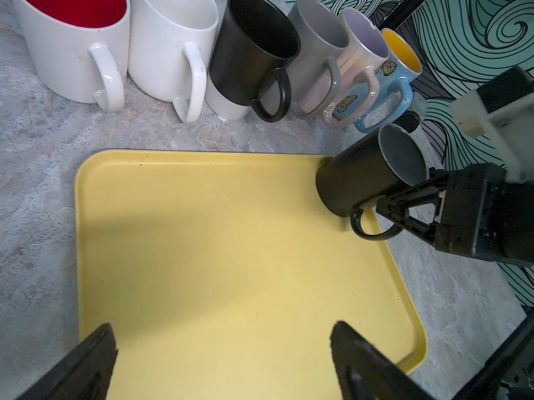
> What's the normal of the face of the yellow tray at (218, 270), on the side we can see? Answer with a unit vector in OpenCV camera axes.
[0.55, -0.37, -0.75]
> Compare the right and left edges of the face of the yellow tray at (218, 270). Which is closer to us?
left
